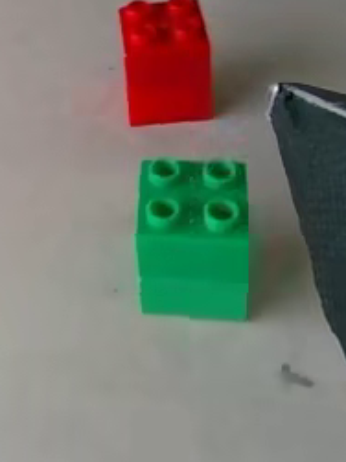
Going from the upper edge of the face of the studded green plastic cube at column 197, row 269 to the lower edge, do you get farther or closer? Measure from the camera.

Farther

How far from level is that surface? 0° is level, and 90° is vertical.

80°

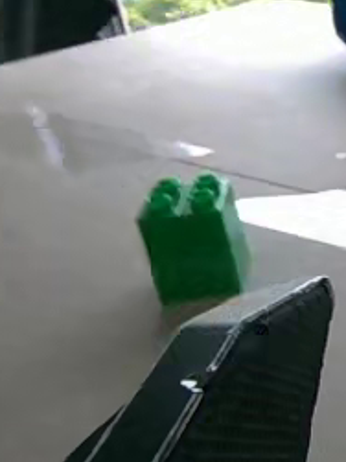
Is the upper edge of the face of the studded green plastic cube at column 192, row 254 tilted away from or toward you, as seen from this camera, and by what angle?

24° toward me

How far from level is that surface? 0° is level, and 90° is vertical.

86°

